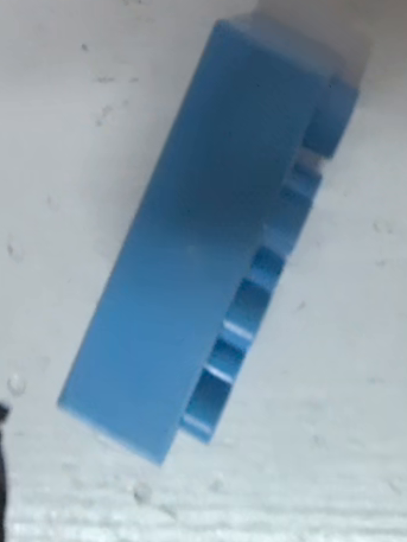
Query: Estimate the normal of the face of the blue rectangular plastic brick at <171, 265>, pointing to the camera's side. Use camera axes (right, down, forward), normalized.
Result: [-0.24, 0.32, -0.92]
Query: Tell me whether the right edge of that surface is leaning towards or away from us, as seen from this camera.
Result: Towards.
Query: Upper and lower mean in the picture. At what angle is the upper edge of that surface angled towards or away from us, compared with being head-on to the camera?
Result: Towards by 19 degrees.
